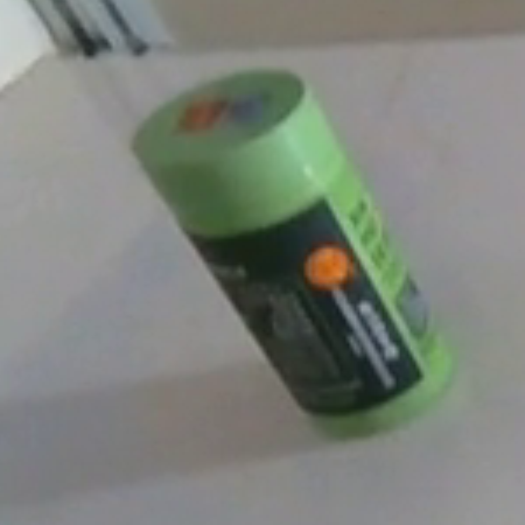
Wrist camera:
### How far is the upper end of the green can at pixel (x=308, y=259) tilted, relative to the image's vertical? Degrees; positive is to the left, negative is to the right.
29

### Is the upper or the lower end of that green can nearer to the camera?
upper

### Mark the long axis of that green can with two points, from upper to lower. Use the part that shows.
(x=210, y=83) and (x=399, y=422)

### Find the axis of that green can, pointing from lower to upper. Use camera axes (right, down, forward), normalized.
x=-0.40, y=-0.79, z=-0.46

